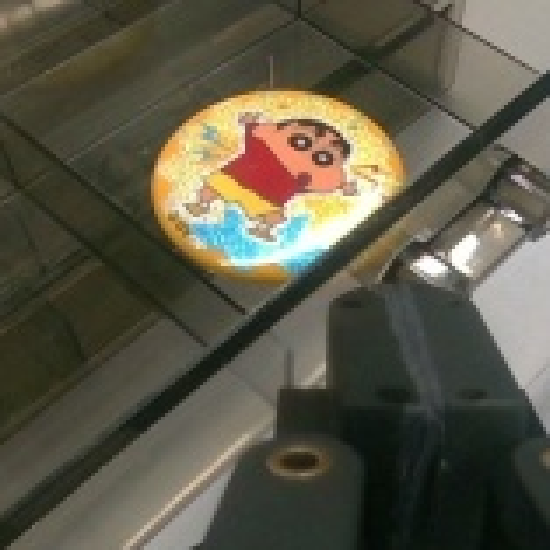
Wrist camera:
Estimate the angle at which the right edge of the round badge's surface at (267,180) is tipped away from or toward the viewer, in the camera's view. 4° toward.
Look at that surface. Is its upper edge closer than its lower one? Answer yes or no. No.
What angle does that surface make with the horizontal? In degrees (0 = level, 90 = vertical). 3°.
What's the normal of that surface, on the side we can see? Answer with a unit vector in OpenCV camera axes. x=-0.05, y=-0.62, z=-0.78
